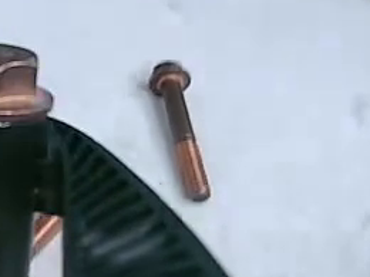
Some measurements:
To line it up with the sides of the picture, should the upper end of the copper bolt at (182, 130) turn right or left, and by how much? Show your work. Ends: upper (164, 62); lower (200, 201)
Result: turn it right by 15°
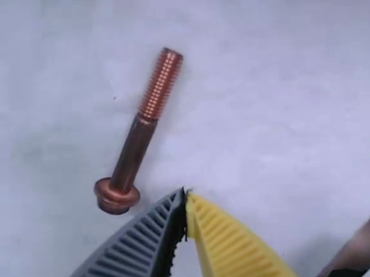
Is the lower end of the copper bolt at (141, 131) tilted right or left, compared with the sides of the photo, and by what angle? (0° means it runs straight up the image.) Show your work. Ends: lower (109, 213); upper (173, 50)
Result: left by 22°
